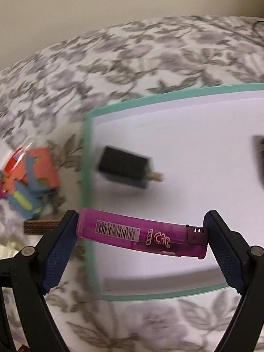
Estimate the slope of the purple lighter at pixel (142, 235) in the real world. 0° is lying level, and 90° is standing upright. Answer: 9°
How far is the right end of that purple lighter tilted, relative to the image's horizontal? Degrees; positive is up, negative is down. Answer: -11
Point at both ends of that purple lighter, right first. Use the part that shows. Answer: (207, 245) and (78, 220)
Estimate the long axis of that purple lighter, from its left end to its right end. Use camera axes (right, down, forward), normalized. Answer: [0.97, 0.18, -0.14]
